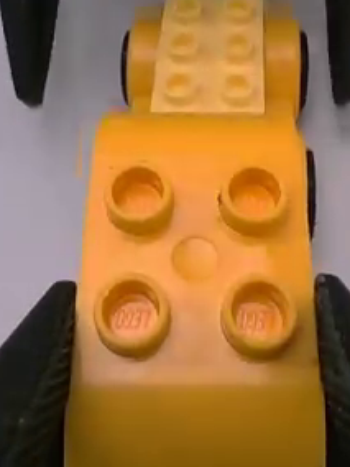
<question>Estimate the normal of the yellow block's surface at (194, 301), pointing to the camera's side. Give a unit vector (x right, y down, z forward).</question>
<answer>[-0.04, -0.32, -0.95]</answer>
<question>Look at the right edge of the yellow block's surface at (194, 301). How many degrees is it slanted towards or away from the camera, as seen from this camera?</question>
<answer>Towards by 1 deg</answer>
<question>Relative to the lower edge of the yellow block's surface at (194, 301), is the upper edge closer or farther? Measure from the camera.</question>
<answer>Farther</answer>
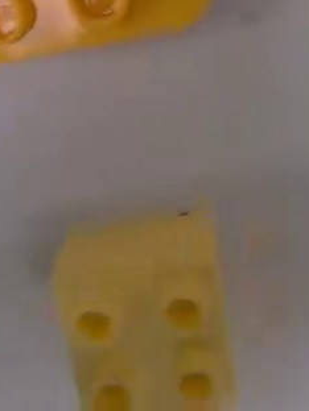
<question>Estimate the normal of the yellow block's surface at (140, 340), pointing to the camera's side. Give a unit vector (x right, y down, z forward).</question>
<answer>[0.05, 0.36, -0.93]</answer>
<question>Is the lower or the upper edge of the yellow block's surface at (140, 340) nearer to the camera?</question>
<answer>Upper</answer>
